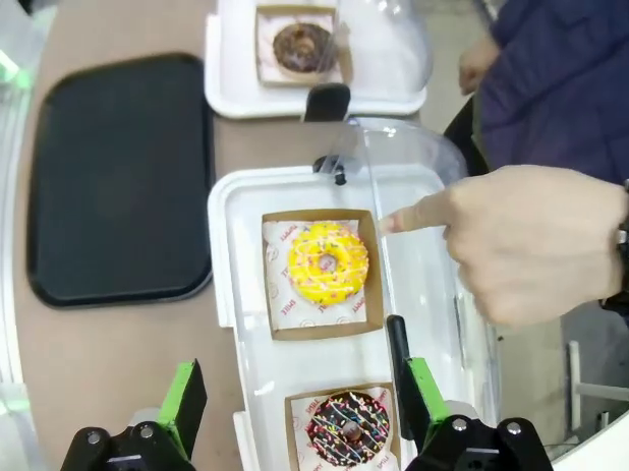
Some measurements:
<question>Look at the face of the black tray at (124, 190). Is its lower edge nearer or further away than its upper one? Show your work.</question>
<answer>Normal (right, down, forward): x=0.16, y=-0.20, z=-0.97
Result: Nearer</answer>
